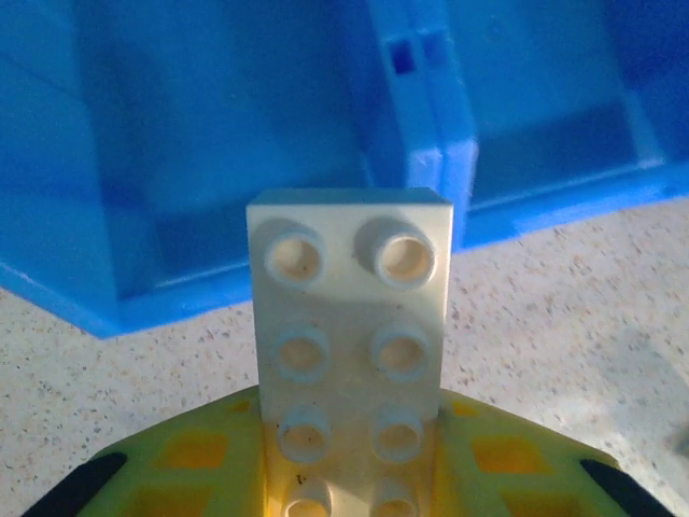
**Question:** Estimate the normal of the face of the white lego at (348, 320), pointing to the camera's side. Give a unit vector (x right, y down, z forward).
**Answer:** [0.02, 0.21, -0.98]

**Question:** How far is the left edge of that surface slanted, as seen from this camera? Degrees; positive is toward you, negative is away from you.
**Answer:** 2

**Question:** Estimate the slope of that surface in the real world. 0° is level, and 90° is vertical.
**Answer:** 10 deg

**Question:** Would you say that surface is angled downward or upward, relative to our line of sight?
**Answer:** down

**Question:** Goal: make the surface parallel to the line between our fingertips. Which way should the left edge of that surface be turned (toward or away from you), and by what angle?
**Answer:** turn it away from me by 2 deg

